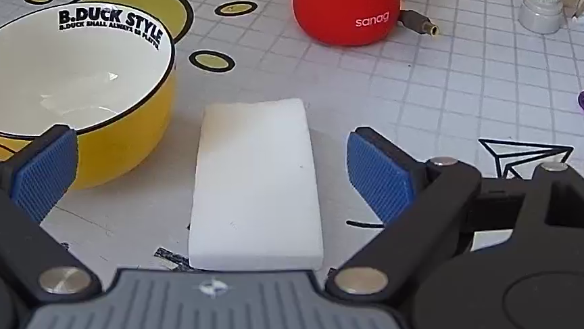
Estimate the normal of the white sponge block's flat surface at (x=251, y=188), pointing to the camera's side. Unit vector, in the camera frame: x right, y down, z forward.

[-0.03, -0.63, -0.78]

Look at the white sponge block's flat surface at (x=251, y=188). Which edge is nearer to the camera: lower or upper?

Lower.

